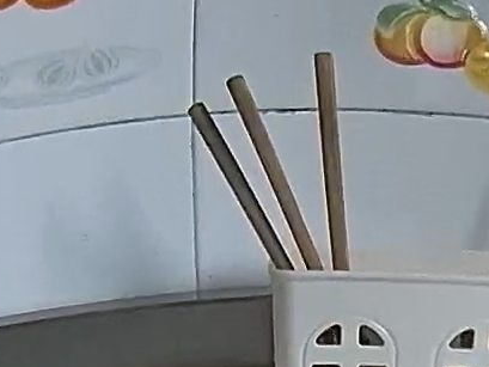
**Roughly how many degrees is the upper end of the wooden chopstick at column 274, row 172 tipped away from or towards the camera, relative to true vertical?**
24° towards

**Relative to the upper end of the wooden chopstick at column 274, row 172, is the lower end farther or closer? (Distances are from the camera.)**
Farther

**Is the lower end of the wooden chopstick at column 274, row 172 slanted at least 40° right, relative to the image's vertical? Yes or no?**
No

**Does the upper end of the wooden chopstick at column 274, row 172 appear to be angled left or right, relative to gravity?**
Left

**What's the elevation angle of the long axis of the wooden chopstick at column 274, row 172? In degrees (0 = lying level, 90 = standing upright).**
59°

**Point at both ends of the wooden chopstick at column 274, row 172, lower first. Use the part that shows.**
column 315, row 271 and column 233, row 75

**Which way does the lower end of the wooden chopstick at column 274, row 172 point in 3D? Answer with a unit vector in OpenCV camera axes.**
(0.37, 0.82, 0.44)

